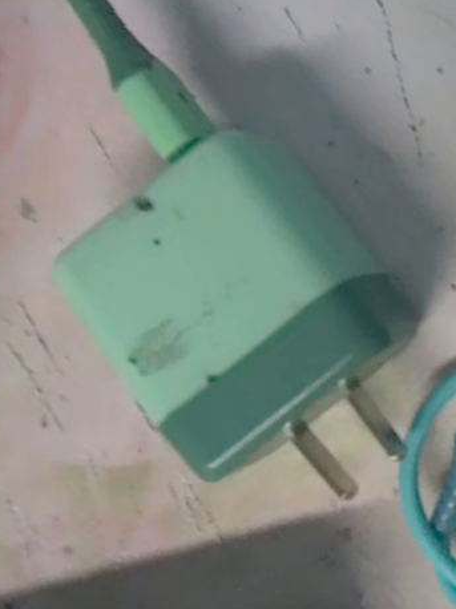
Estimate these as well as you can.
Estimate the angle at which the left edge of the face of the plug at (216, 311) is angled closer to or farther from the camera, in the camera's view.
27° farther from the camera
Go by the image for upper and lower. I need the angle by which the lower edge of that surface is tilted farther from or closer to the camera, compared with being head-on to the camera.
3° farther from the camera
